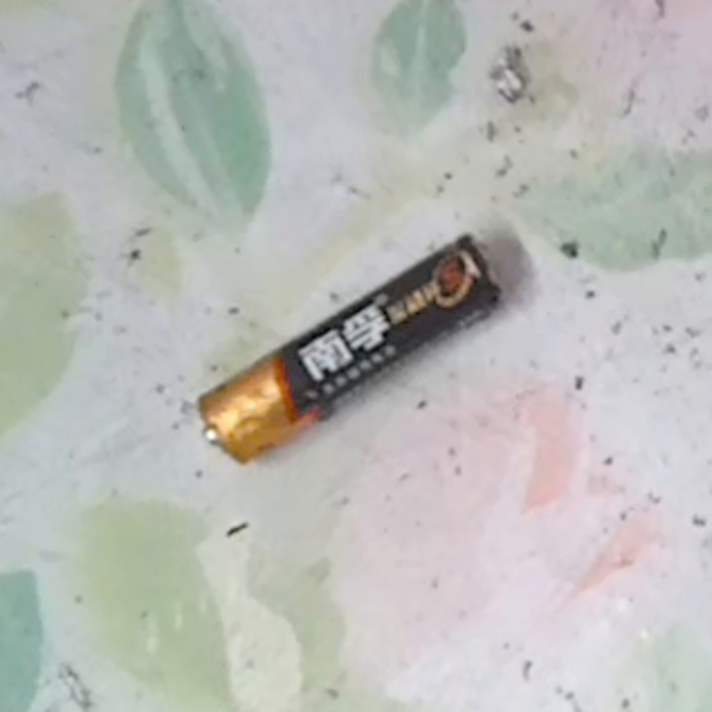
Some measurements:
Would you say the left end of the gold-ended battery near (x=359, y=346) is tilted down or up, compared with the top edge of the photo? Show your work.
Ends: left (x=211, y=442); right (x=497, y=255)
Result: down
